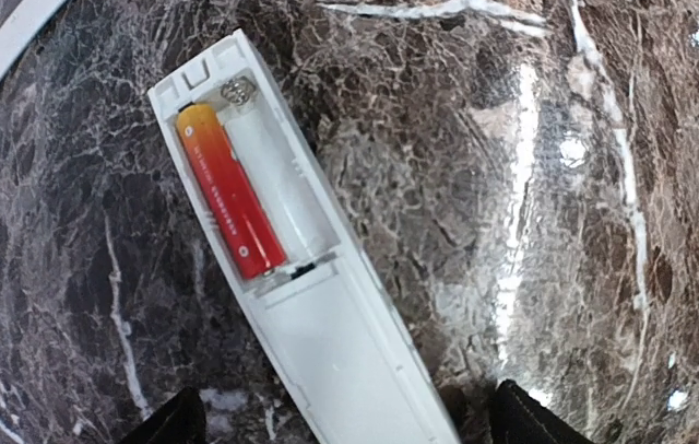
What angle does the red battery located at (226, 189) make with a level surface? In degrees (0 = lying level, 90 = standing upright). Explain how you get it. Ends: upper (191, 105); lower (266, 271)
Axis, lower to upper (right, down, forward): (-0.45, -0.89, 0.01)
Up: (-0.06, -0.01, -1.00)
Result: 1 degree
